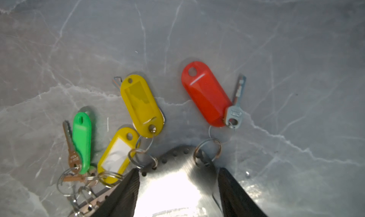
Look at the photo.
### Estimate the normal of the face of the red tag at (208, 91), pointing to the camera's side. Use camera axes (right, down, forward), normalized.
(0.04, 0.11, -0.99)

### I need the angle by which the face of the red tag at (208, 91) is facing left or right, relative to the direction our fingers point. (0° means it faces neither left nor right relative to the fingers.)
0°

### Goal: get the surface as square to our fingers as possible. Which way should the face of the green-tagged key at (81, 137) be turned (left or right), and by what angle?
turn it 18° right

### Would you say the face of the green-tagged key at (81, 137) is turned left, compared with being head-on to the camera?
yes

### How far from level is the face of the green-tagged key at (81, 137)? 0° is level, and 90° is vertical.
9°

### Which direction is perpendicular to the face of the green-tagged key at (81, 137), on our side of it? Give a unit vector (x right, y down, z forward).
(-0.24, 0.06, -0.97)

